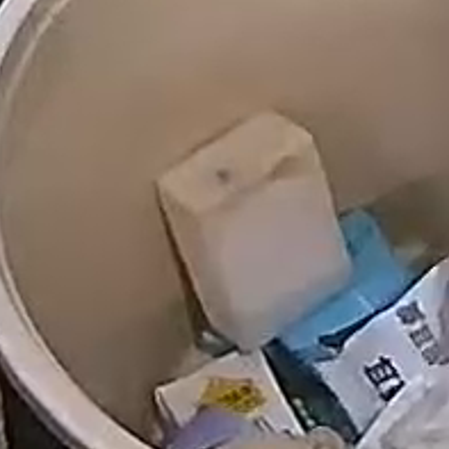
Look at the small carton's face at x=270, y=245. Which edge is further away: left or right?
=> right
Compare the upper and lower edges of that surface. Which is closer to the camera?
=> upper
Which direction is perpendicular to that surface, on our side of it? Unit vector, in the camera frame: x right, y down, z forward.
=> [0.52, 0.50, -0.69]
